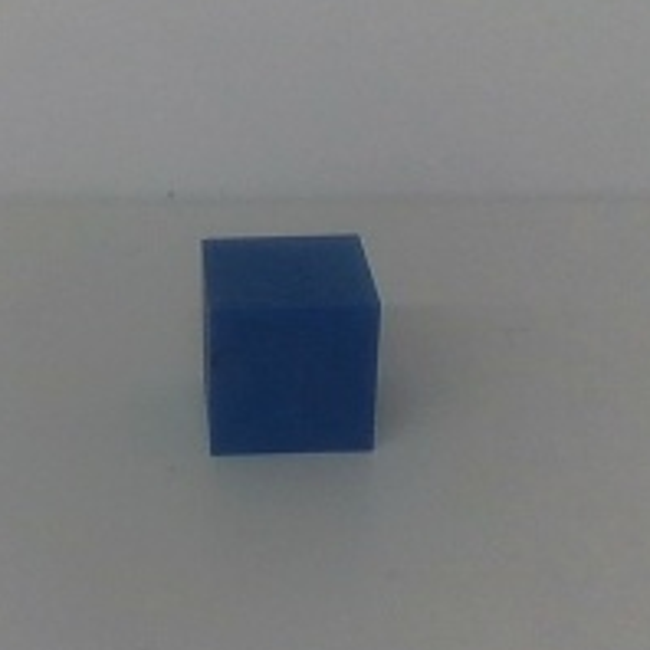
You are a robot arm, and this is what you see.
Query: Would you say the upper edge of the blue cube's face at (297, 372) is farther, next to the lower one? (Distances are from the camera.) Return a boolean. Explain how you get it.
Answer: Normal (right, down, forward): (0.06, 0.59, -0.81)
Result: False
